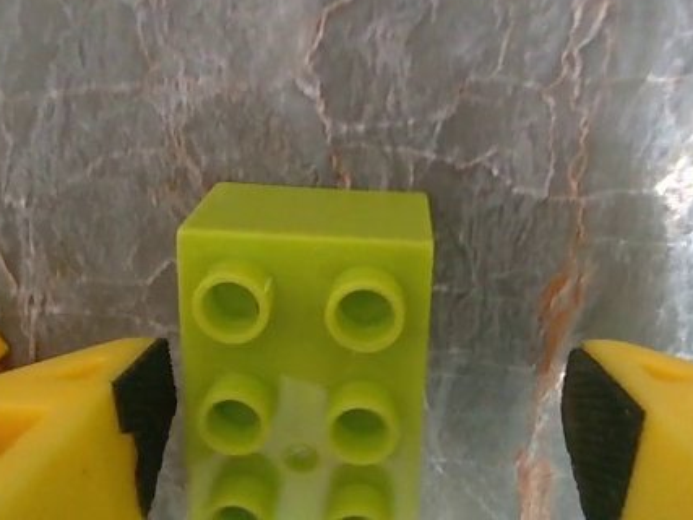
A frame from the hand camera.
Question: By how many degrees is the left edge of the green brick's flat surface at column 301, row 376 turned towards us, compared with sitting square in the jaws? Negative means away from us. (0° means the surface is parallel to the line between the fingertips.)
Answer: -2

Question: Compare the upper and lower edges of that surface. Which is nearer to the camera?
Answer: upper

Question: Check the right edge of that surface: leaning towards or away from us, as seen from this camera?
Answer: towards

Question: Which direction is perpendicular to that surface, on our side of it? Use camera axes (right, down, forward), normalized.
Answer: [-0.08, 0.44, -0.89]

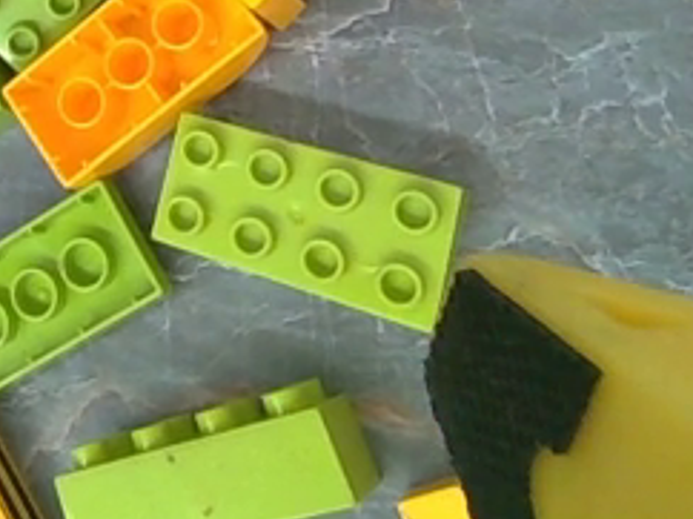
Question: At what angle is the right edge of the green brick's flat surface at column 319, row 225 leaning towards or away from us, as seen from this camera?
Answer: towards by 10 degrees

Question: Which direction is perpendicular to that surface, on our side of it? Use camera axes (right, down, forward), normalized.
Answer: [-0.16, 0.02, -0.99]

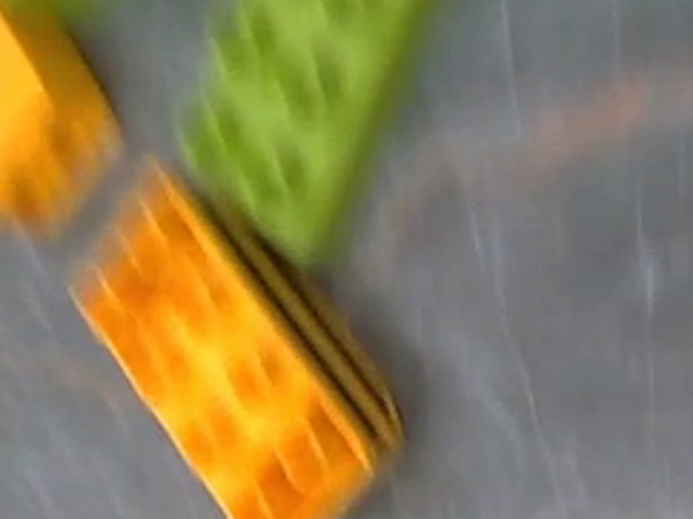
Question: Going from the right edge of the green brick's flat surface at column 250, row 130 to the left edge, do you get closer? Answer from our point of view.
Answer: no

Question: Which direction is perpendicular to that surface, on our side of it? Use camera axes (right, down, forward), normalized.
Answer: [-0.61, -0.04, -0.79]

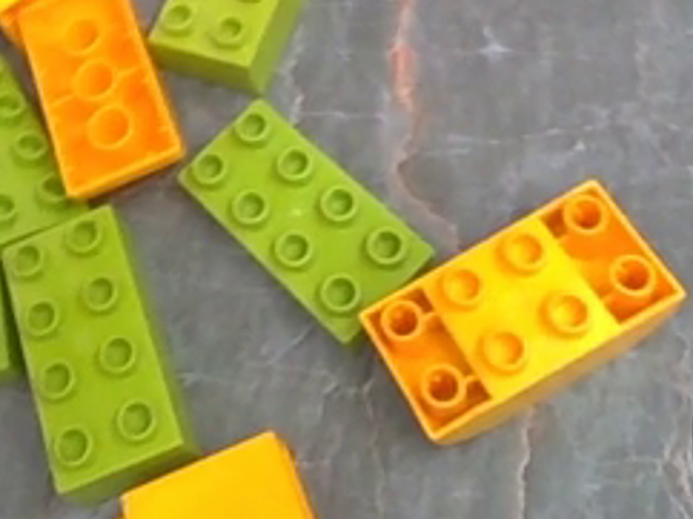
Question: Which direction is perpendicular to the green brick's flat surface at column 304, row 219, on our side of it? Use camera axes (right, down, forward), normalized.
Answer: [-0.15, -0.32, -0.93]

